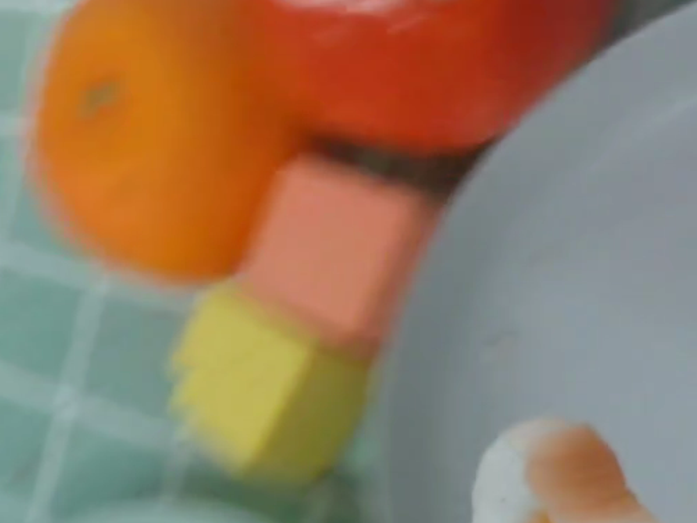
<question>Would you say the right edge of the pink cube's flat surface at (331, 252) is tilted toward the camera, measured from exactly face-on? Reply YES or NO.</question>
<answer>YES</answer>
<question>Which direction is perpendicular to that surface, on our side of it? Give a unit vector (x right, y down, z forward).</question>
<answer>x=-0.48, y=-0.17, z=-0.86</answer>
